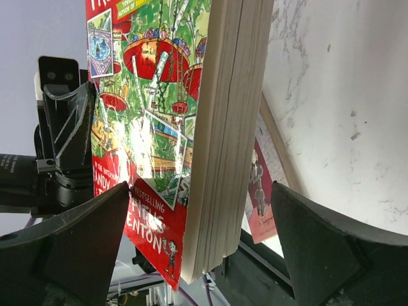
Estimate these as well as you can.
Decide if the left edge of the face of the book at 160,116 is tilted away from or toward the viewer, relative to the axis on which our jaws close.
away from the viewer
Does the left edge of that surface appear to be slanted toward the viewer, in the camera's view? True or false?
false
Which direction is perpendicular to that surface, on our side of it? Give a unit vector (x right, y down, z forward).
x=-0.71, y=0.11, z=-0.70
